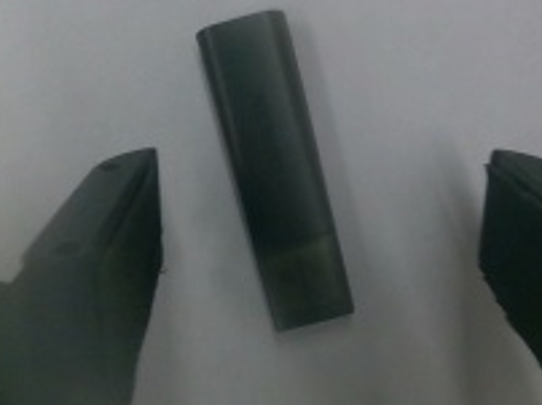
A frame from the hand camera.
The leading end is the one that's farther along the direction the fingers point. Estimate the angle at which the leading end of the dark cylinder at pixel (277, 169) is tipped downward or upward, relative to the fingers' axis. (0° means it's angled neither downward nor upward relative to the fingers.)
68° up.
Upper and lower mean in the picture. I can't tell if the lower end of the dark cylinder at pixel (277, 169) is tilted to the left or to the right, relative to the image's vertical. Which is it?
Right.
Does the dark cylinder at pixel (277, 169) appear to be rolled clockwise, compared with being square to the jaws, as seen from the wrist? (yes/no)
No.
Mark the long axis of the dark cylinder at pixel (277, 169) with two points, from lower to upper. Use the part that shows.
(313, 323) and (242, 16)
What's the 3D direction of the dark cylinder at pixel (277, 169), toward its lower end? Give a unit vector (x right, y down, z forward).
x=0.23, y=0.97, z=0.02
